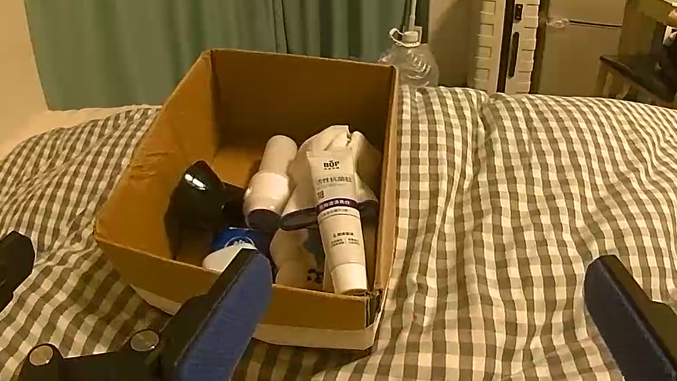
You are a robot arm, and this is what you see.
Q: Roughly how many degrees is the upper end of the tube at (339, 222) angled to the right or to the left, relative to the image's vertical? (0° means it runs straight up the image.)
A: left by 8 degrees
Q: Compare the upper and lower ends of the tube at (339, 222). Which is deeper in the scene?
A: upper
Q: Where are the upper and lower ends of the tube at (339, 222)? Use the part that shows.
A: (331, 149) and (350, 294)
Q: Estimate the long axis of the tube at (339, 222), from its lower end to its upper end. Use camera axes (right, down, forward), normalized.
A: x=-0.09, y=-0.72, z=0.69
